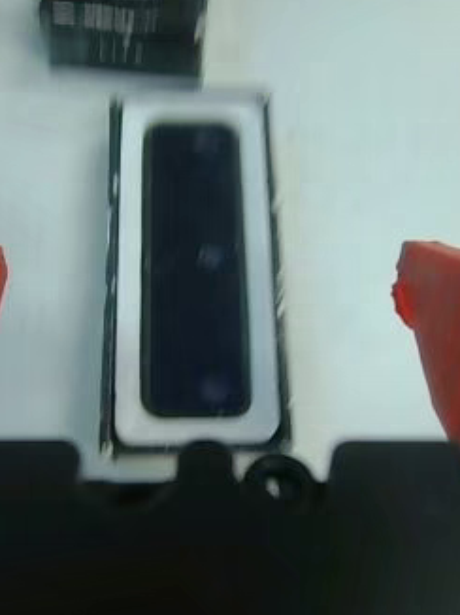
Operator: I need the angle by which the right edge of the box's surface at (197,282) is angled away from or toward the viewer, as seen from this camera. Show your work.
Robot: Normal (right, down, forward): x=0.09, y=-0.29, z=-0.95
Result: 2 deg away
